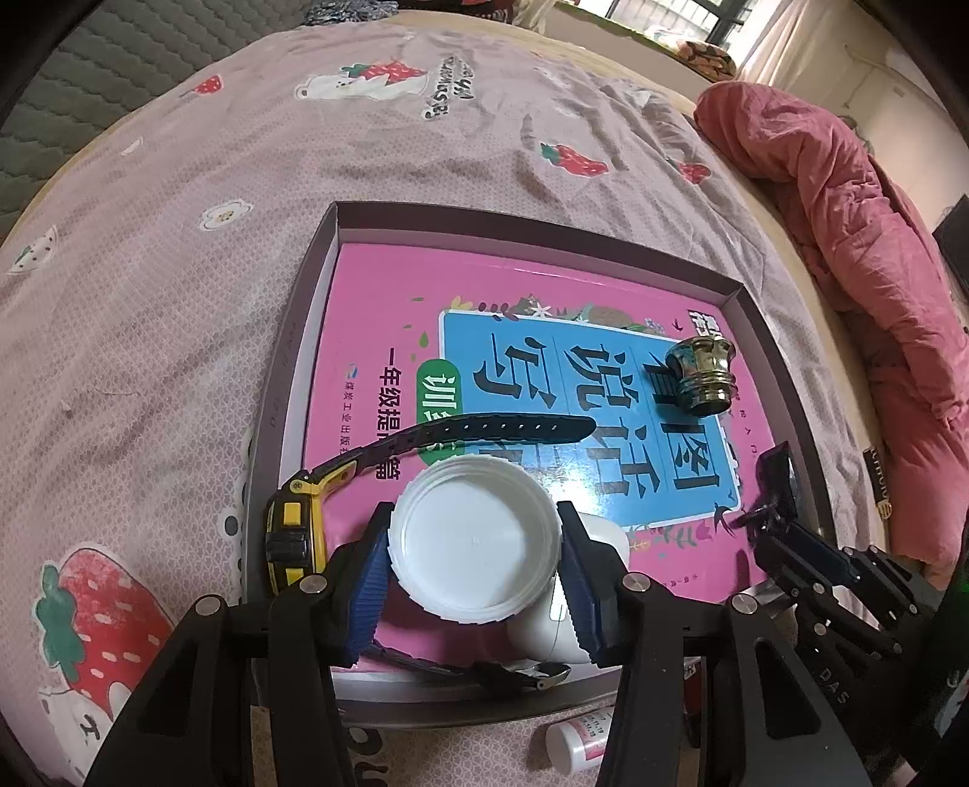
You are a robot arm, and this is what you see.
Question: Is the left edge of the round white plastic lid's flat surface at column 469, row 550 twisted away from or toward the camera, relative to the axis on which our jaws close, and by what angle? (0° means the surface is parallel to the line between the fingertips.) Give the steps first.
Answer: Normal (right, down, forward): x=0.14, y=-0.55, z=-0.82
Line between the fingertips: x=1.00, y=0.01, z=0.03
Result: Toward by 7 deg

